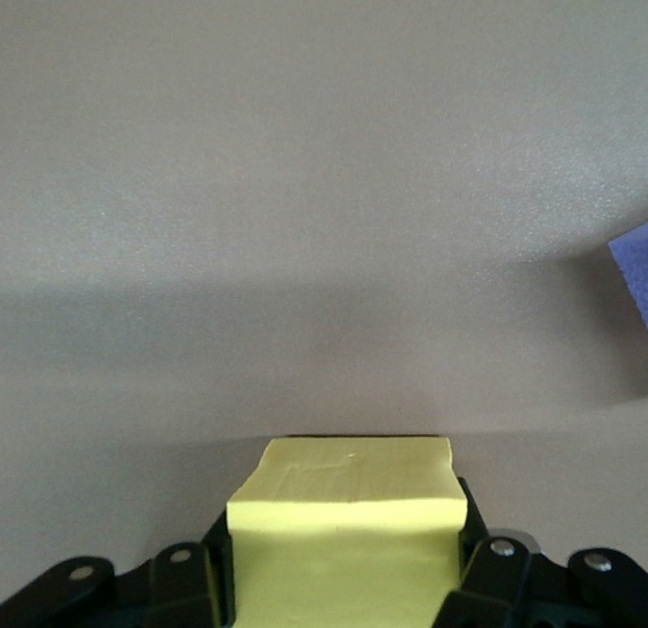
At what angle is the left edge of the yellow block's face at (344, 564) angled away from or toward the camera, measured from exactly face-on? Away by 4 degrees.
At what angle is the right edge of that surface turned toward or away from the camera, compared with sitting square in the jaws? 0 degrees.
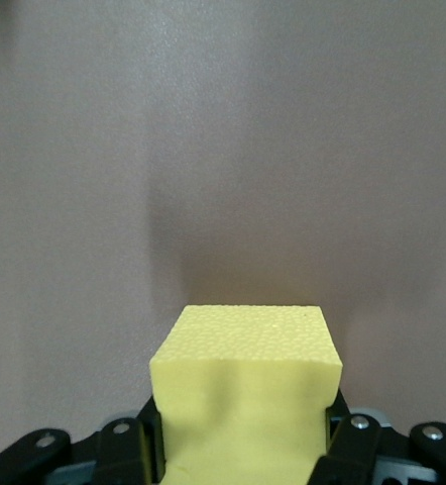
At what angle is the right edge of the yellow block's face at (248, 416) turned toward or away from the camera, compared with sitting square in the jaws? Away by 2 degrees.
